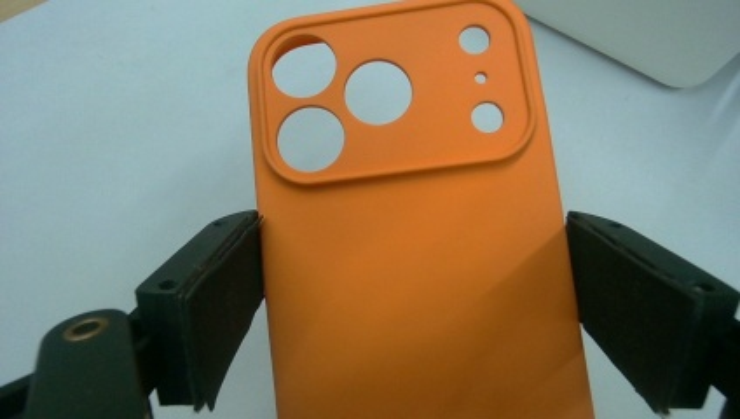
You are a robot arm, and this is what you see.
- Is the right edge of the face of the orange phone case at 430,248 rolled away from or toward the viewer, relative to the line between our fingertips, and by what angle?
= 4 deg toward the viewer
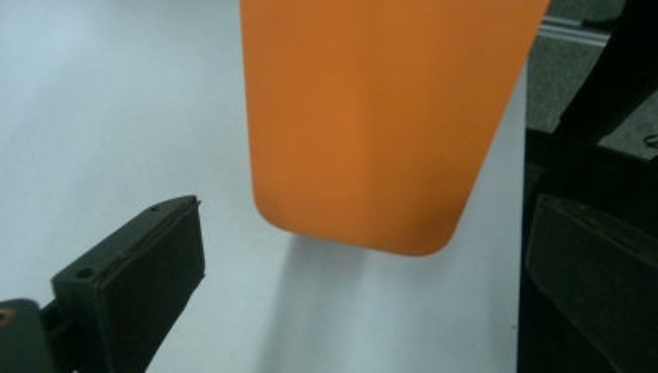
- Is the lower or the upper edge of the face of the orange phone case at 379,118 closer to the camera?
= The upper edge
